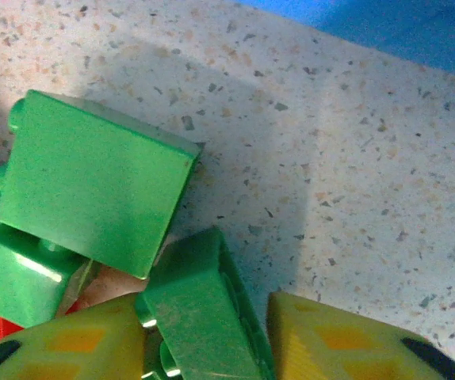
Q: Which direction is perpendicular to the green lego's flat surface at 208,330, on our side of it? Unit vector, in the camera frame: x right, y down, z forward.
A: x=0.02, y=0.22, z=-0.98
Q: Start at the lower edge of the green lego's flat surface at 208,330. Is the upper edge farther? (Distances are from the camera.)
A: No
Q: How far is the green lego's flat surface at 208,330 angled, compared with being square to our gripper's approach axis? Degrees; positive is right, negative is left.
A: -3
